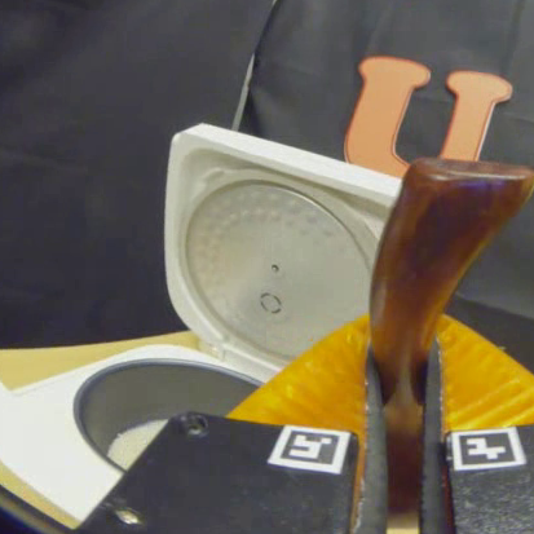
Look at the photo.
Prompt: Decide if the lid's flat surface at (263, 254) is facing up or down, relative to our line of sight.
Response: Down.

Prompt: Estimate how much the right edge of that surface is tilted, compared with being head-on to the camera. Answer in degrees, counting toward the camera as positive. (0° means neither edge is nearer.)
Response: 30

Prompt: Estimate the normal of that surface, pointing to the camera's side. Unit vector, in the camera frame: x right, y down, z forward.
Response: (-0.46, 0.36, -0.81)

